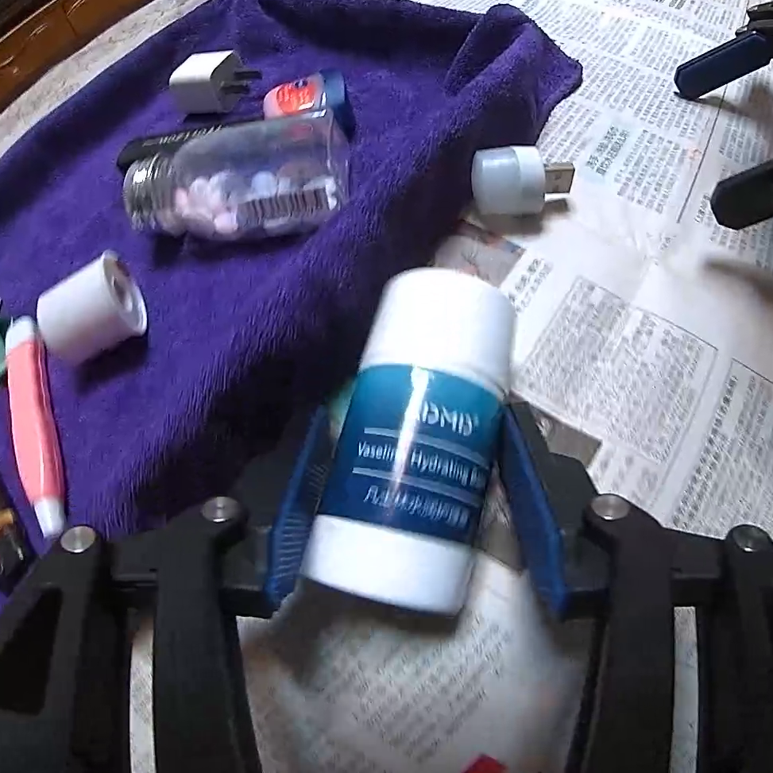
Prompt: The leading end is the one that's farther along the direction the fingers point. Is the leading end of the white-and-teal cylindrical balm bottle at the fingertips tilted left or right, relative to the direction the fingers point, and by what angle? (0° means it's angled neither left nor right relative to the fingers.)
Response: 16 degrees right

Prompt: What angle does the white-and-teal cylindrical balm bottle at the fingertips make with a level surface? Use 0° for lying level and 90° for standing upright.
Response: 6 degrees

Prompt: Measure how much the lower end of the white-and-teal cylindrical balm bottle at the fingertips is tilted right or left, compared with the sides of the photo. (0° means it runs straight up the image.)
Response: 13 degrees left

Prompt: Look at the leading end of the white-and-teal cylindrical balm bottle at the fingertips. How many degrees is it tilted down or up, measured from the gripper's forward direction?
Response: 36 degrees up

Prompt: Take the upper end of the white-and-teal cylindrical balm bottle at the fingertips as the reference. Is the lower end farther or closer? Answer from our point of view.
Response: Closer

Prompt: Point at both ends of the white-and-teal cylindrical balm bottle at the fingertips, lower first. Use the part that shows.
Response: (379,601) and (458,272)

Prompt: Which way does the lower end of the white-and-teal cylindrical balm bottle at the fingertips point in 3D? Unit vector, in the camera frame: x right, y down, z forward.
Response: (-0.25, 0.86, -0.44)

